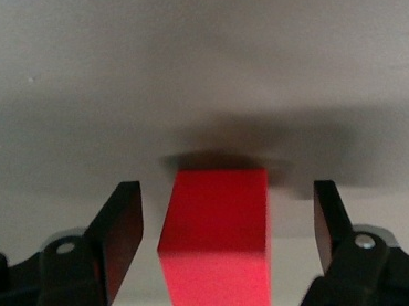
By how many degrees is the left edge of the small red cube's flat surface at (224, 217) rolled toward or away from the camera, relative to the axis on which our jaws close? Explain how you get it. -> Normal (right, down, forward): (-0.13, -0.70, -0.70)
Line between the fingertips: (0.99, 0.00, -0.11)
Result: 3° away
